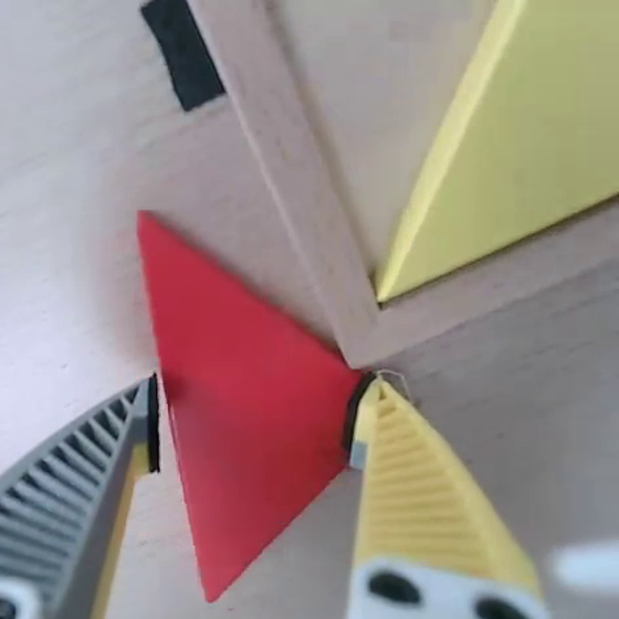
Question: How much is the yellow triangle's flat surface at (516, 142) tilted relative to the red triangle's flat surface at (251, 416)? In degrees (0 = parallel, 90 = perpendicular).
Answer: 6°

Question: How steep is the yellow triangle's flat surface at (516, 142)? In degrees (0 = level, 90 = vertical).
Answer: 1°

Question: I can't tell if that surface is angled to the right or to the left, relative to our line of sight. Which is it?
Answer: right

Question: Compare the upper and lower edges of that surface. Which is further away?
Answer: the lower edge

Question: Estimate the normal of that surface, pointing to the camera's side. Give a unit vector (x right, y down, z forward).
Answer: [0.17, 0.41, -0.90]

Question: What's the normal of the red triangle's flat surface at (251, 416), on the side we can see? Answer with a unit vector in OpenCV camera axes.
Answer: [0.25, 0.35, -0.90]

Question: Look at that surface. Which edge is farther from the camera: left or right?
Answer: the right edge

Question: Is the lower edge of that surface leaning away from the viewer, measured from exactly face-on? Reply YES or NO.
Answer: YES

